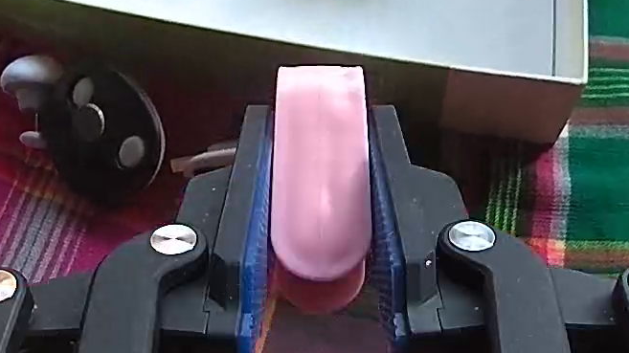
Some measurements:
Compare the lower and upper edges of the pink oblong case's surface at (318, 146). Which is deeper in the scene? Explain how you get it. Normal (right, down, forward): x=-0.07, y=-0.38, z=-0.92
Result: Upper.
